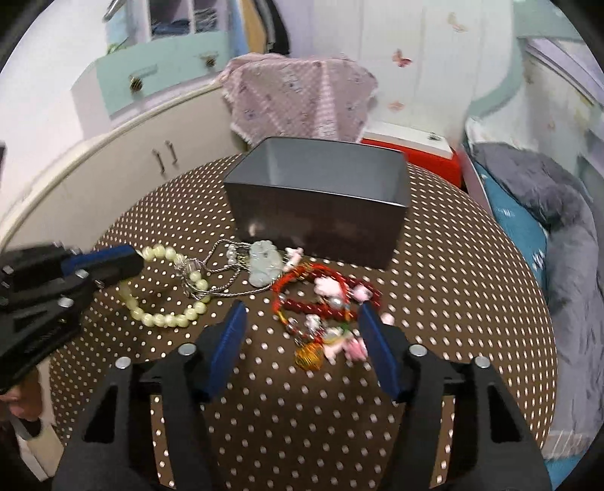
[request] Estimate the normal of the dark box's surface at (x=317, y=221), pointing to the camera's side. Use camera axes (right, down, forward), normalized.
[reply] x=-0.30, y=0.70, z=-0.65
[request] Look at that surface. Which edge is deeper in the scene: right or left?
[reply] the left edge
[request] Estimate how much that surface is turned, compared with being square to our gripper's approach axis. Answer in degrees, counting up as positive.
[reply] -33
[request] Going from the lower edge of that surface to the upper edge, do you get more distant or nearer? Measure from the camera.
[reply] nearer
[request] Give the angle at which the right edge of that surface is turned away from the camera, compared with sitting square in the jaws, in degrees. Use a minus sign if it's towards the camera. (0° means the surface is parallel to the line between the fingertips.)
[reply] -18
